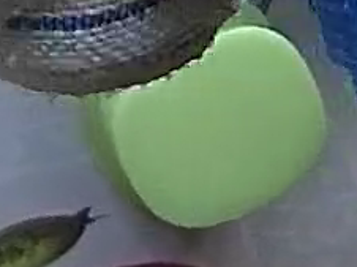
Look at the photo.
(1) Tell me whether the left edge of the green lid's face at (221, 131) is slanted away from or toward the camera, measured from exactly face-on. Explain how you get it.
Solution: Normal (right, down, forward): x=0.28, y=0.30, z=-0.91
Result: toward
